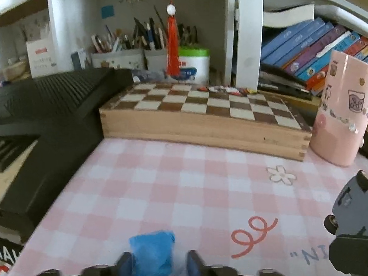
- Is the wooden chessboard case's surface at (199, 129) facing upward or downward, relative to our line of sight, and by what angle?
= 19 degrees downward
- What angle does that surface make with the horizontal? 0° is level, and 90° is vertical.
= 83 degrees
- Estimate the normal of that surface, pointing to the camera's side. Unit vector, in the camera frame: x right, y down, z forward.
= x=-0.15, y=0.36, z=-0.92
